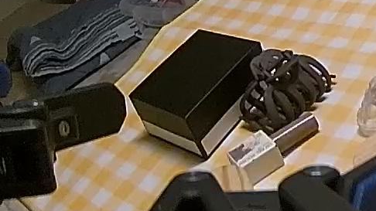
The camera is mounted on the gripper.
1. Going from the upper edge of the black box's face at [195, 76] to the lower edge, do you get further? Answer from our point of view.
nope
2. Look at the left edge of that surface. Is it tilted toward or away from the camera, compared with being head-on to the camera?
away
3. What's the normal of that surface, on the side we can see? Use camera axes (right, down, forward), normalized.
[-0.42, -0.75, -0.51]
